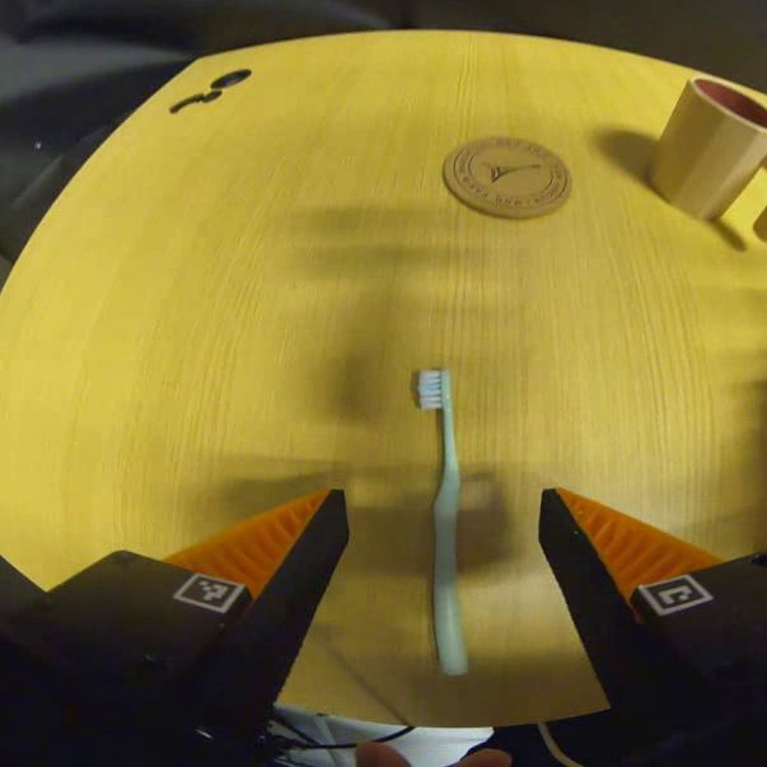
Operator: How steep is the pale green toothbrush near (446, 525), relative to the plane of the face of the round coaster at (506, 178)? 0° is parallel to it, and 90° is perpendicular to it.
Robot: 1 deg
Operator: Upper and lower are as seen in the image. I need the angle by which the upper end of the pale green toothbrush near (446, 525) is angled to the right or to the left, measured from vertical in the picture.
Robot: 0 deg
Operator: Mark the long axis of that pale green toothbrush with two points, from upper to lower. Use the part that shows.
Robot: (446, 368) and (446, 676)
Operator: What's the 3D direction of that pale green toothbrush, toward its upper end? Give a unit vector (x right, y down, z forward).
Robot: [0.06, -0.96, 0.28]
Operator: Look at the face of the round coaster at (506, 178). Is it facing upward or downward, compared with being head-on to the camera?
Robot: up
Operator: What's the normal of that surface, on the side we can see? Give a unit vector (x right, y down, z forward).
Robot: [-0.12, -0.27, -0.96]
